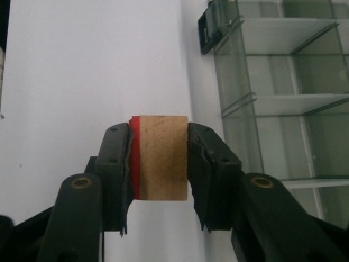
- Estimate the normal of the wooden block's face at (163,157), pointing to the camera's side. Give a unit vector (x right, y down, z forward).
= [0.18, 0.04, -0.98]
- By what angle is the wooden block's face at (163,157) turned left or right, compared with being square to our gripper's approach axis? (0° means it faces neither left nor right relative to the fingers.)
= Right by 2 deg.
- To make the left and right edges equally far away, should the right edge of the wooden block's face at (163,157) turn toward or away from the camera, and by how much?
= Turn it toward the camera by 8 deg.
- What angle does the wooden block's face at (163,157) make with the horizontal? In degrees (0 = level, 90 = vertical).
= 14 deg.
